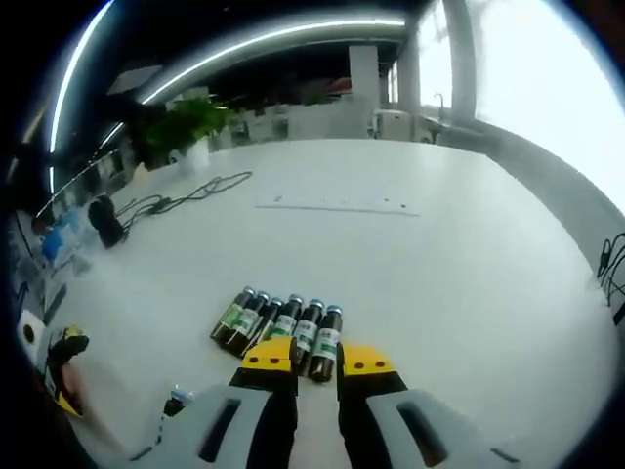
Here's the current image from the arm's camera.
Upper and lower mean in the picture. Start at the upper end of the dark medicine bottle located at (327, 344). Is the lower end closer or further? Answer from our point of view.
Closer
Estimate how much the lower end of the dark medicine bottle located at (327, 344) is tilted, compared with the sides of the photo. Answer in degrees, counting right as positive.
-14
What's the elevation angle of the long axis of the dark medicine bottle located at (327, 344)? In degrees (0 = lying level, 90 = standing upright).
1 degree
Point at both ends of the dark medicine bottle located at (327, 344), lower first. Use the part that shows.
(317, 382) and (336, 305)
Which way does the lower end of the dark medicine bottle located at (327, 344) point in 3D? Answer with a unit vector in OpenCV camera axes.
[-0.26, 0.62, -0.74]
